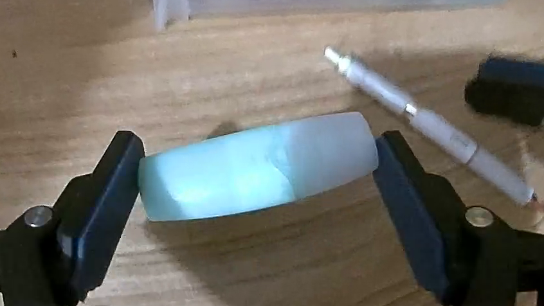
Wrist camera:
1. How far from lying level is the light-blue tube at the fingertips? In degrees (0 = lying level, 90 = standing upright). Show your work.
Ends: right (374, 139); left (140, 194)
Axis, left to right (right, down, forward): (0.96, -0.23, 0.13)
Up: (0.12, -0.46, -0.88)
Result: 6 deg.
